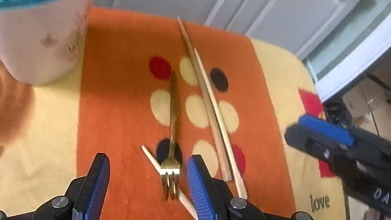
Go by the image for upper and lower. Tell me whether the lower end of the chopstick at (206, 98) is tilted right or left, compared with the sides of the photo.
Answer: right
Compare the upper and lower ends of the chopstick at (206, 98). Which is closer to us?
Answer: lower
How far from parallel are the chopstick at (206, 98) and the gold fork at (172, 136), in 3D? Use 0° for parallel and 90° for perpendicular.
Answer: 16 degrees
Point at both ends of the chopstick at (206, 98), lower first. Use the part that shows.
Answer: (228, 181) and (178, 17)
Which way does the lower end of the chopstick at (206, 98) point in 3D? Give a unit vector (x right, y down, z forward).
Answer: x=0.24, y=0.89, z=-0.38
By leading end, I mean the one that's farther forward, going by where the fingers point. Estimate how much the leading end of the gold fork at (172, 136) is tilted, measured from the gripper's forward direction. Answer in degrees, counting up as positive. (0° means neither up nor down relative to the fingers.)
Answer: 43
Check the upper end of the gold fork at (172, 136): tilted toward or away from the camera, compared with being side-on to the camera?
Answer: away
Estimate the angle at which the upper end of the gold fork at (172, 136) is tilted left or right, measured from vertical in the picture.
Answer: right by 3 degrees
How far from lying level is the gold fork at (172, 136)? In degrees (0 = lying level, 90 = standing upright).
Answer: 2 degrees
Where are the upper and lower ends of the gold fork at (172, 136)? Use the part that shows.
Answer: (174, 73) and (168, 199)
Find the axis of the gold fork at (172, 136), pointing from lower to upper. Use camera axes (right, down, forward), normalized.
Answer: x=-0.02, y=-0.85, z=0.52
